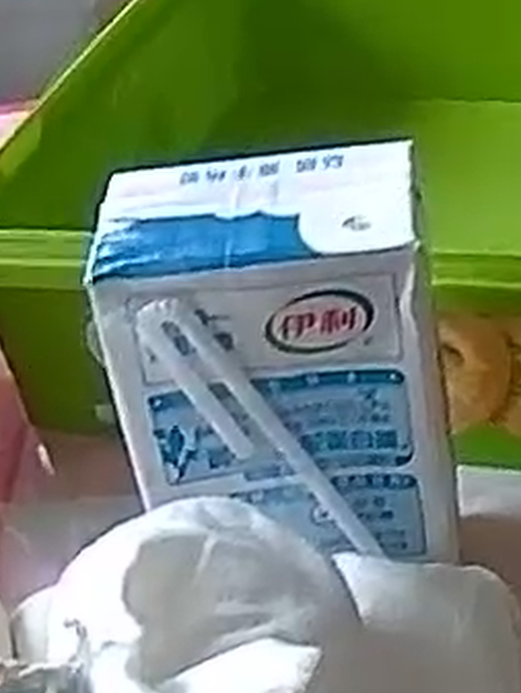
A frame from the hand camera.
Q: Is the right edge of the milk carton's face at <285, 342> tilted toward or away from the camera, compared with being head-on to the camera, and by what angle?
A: 0 degrees
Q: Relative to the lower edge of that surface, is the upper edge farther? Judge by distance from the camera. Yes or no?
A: No
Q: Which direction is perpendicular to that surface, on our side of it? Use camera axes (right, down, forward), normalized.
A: (-0.01, 0.60, -0.80)
